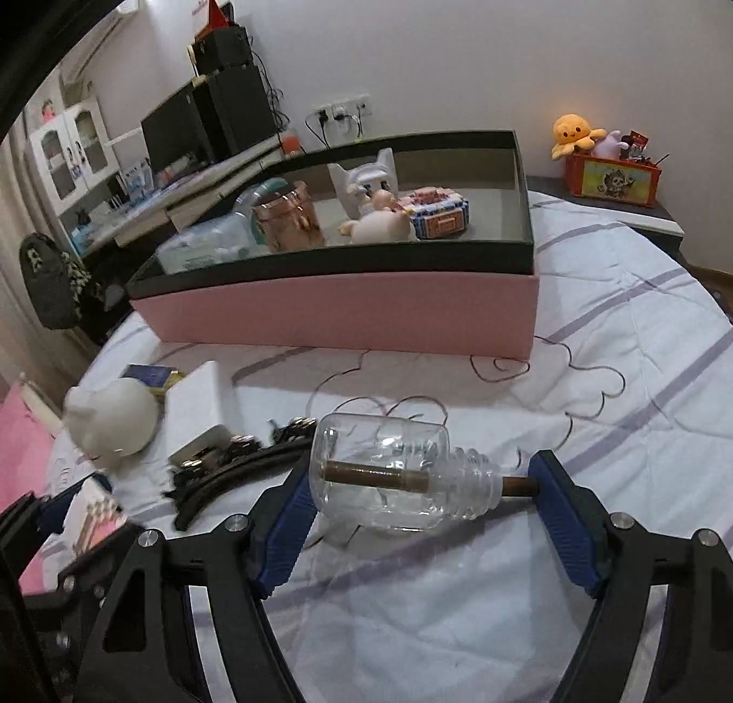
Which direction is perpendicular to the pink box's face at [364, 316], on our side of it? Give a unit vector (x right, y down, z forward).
x=-0.32, y=0.72, z=-0.62
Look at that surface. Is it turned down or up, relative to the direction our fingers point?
Down.
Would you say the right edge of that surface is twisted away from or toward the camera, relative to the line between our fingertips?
Toward the camera.
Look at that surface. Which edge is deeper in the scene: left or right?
The left edge.
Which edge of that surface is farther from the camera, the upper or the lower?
The lower edge.
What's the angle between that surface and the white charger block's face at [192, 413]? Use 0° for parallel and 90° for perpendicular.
88 degrees.
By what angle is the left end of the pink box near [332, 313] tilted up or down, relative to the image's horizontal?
Down by 1 degree.
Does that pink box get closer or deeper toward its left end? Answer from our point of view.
Deeper.
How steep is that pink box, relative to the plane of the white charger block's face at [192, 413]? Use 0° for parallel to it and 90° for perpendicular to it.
1 degree.
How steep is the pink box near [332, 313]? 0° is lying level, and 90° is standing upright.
0 degrees.
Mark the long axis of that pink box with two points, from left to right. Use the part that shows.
[132, 323] and [537, 319]
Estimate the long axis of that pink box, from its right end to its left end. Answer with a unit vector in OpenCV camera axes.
x=-0.91, y=-0.05, z=0.41
